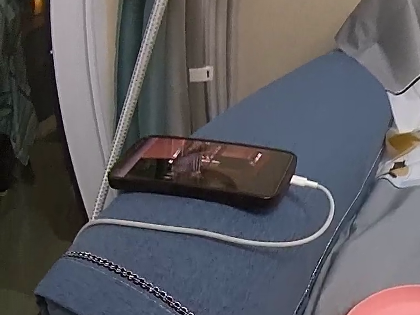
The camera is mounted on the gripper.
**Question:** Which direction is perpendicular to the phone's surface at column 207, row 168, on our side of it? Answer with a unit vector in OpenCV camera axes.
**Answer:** (-0.05, -0.85, -0.53)

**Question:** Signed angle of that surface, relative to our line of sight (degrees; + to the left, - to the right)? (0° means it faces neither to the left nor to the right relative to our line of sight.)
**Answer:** 6

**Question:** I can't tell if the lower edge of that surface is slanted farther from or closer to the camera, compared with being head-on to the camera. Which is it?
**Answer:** Closer.

